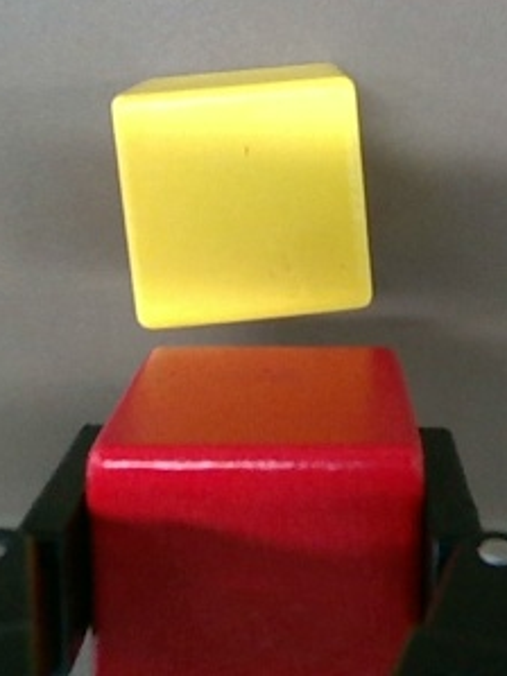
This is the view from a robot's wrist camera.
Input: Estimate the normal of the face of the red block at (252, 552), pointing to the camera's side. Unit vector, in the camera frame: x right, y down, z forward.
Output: [-0.06, 0.31, -0.95]
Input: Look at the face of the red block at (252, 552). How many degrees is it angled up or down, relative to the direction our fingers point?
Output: 0 degrees
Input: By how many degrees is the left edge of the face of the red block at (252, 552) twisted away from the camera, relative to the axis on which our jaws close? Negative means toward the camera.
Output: -1
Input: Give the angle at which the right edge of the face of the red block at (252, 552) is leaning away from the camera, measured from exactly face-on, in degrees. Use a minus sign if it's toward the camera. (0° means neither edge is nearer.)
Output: -4
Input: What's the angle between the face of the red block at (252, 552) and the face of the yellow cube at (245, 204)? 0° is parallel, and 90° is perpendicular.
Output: 7 degrees
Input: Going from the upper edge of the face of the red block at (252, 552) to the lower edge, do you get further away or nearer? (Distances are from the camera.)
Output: further away
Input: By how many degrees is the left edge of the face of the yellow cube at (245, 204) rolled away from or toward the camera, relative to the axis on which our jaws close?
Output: toward by 3 degrees
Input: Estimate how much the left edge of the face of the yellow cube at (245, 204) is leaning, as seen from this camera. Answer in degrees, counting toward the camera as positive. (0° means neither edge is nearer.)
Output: -1
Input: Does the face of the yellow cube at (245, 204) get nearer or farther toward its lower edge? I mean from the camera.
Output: farther
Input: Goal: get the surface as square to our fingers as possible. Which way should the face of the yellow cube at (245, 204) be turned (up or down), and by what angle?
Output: turn it up by 7 degrees
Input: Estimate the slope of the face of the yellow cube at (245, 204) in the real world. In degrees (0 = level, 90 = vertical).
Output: 2 degrees
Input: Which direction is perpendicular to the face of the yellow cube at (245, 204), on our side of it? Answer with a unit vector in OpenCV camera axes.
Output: [-0.01, 0.41, -0.91]
